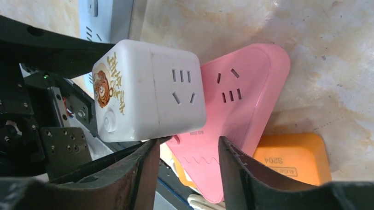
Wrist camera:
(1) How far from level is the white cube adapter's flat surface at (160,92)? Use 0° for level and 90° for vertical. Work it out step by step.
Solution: Normal (right, down, forward): [0.60, -0.12, -0.79]
Up: [-0.55, 0.52, -0.66]
Result: 83 deg
